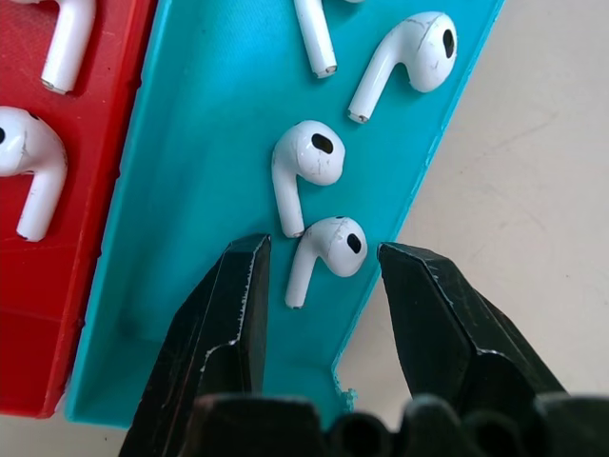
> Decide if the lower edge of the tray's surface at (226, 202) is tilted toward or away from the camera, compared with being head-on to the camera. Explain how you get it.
Normal (right, down, forward): x=0.23, y=0.30, z=-0.92
Result: Away
